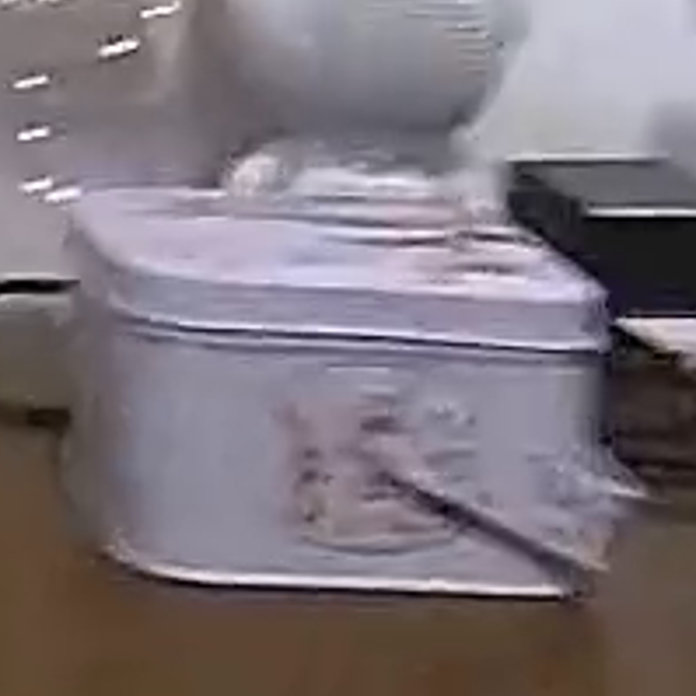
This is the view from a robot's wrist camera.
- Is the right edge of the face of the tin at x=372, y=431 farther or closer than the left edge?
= Farther.
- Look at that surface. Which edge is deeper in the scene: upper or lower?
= The lower edge.
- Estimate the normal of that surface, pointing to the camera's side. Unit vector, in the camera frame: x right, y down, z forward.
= x=0.27, y=0.20, z=-0.94
